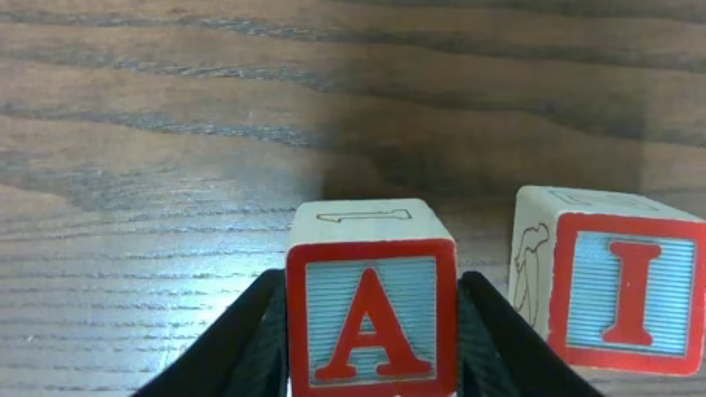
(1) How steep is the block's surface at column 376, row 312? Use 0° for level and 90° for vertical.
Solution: 10°
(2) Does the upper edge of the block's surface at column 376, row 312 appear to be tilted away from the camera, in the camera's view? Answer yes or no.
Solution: No
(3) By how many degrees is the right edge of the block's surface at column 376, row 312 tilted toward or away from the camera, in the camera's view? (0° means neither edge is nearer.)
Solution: Away by 7°
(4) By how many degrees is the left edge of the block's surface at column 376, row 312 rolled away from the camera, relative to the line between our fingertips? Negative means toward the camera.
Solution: -6
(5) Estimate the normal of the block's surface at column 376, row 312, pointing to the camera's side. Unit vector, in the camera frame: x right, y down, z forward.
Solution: (0.07, 0.09, -0.99)
